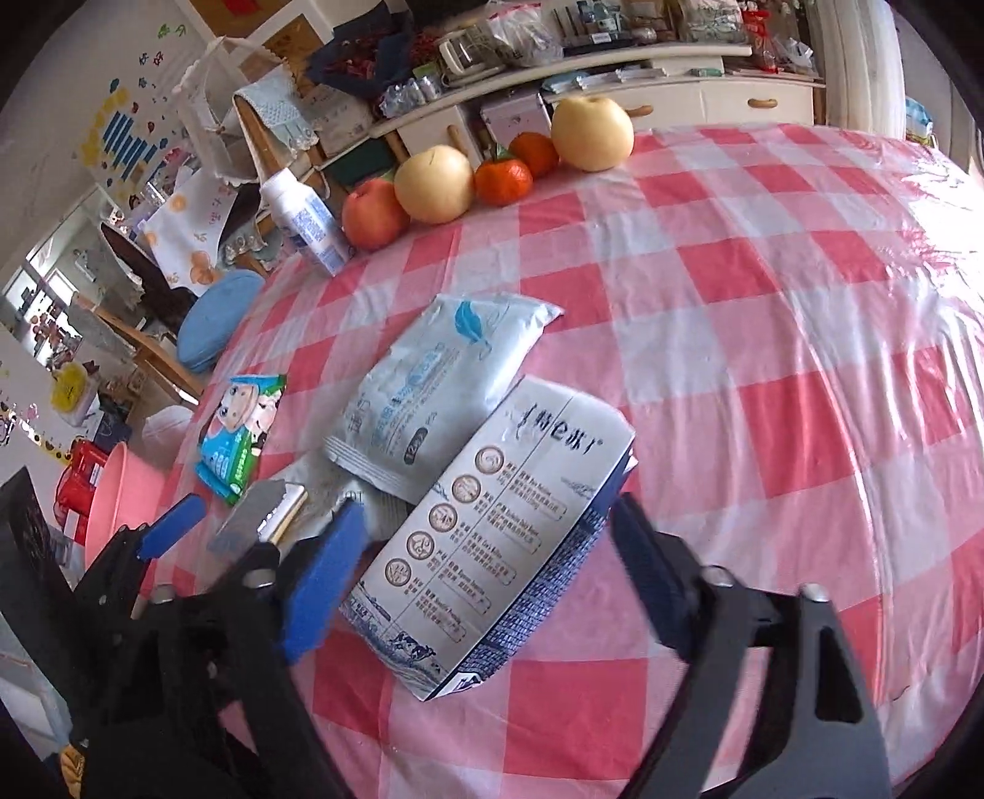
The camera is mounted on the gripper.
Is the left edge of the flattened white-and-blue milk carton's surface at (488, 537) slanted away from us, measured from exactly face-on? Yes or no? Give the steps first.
Normal (right, down, forward): [-0.29, -0.49, -0.82]
Result: Yes

